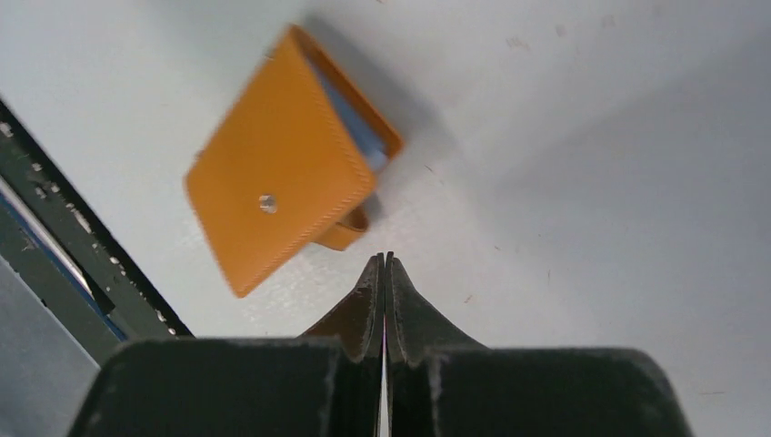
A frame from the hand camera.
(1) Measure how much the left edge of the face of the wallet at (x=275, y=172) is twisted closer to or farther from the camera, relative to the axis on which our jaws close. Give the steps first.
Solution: Normal (right, down, forward): [-0.54, 0.06, -0.84]
Line between the fingertips: [1.00, 0.00, 0.00]
Result: farther by 32°
